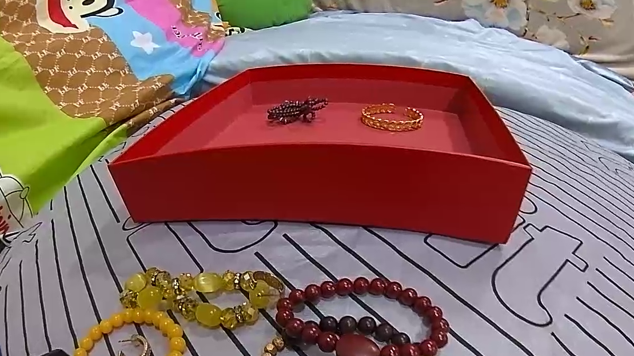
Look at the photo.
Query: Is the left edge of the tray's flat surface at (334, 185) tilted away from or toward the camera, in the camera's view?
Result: away
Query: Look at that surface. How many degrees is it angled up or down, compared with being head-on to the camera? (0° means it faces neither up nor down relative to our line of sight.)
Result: 33 deg down
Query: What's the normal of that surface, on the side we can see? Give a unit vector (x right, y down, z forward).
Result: [-0.20, 0.52, -0.83]
